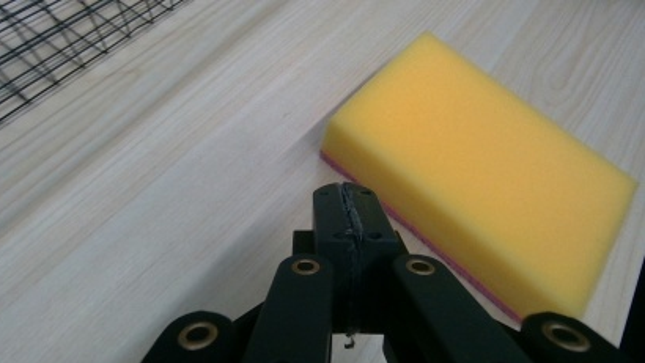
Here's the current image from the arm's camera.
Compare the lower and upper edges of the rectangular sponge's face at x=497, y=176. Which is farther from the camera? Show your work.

Normal (right, down, forward): x=0.16, y=-0.40, z=-0.90
Result: the upper edge

